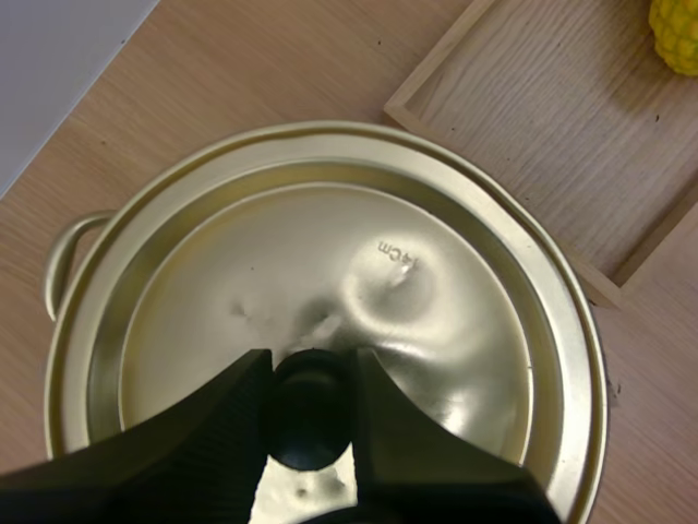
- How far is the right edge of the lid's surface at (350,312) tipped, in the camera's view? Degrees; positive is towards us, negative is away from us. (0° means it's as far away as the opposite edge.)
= 4
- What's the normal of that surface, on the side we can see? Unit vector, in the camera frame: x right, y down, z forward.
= (-0.07, 0.02, -1.00)
